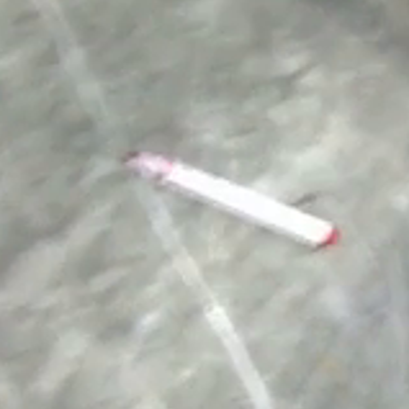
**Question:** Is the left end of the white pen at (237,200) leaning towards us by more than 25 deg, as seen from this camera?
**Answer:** nope

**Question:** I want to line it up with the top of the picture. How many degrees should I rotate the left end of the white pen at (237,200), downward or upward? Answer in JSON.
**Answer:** {"turn": "down", "degrees": 23}

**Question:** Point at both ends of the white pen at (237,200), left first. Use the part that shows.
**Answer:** (128,155) and (337,242)

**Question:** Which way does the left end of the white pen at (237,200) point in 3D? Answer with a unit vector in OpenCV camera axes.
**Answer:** x=-0.89, y=-0.38, z=-0.25

